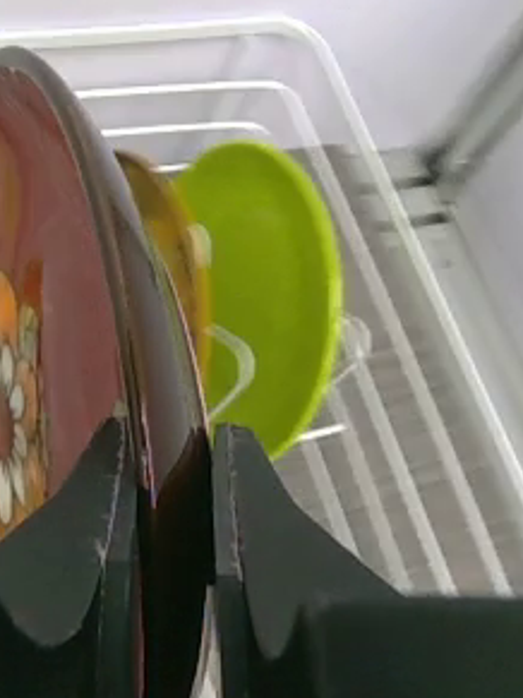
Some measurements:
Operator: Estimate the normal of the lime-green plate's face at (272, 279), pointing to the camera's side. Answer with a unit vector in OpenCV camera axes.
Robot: [-0.69, -0.14, -0.70]
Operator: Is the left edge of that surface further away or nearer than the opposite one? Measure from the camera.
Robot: Further away
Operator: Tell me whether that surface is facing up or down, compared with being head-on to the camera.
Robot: Up
